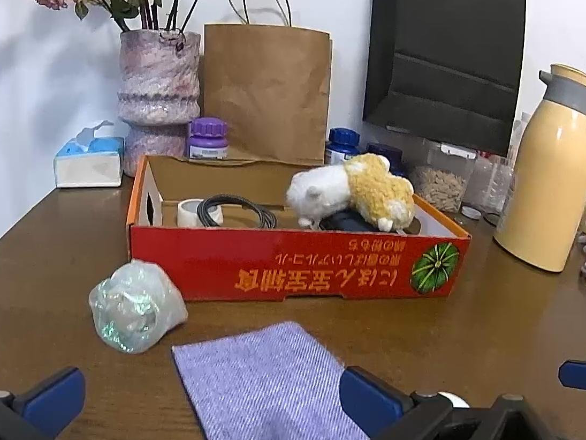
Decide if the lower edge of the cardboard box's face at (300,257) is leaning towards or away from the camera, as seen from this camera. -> Away
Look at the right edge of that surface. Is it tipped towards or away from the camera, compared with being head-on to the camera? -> Away
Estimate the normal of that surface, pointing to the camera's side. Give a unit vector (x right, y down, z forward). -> [0.27, 0.43, -0.86]
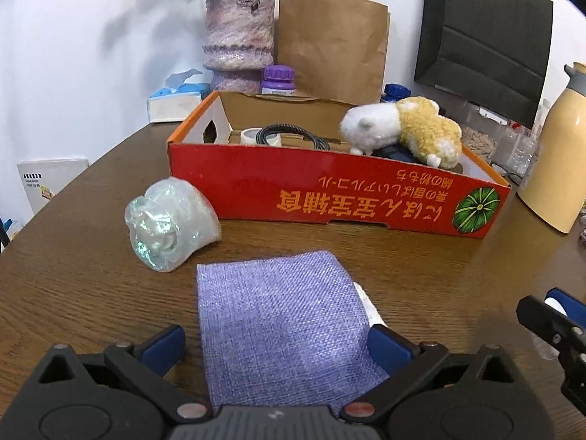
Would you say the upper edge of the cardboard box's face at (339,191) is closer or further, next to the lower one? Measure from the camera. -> Closer
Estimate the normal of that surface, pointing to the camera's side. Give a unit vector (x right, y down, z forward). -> [0.06, 0.62, -0.78]
